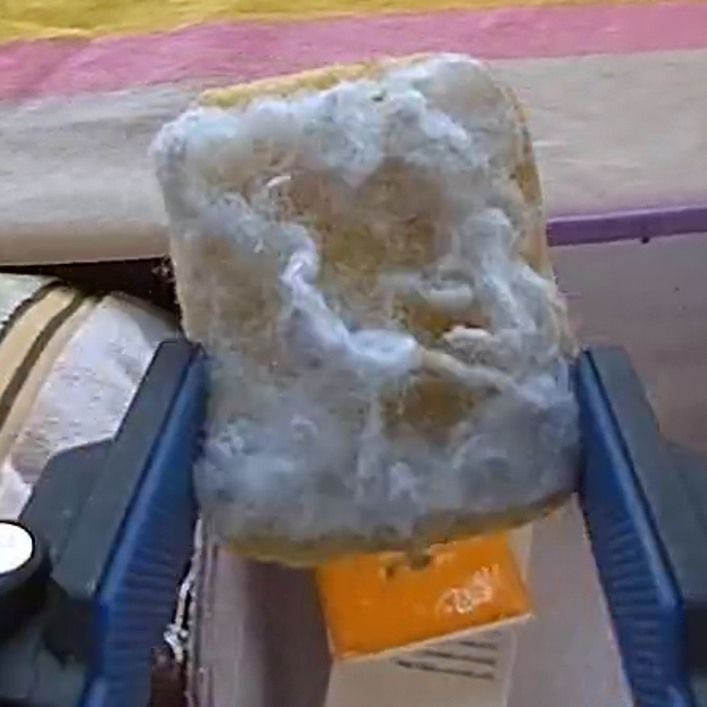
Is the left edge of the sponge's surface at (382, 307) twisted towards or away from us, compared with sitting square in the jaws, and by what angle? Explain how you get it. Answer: Normal (right, down, forward): x=0.01, y=-0.22, z=-0.98
Line between the fingertips: x=1.00, y=0.01, z=-0.04
Result: 3 deg towards us
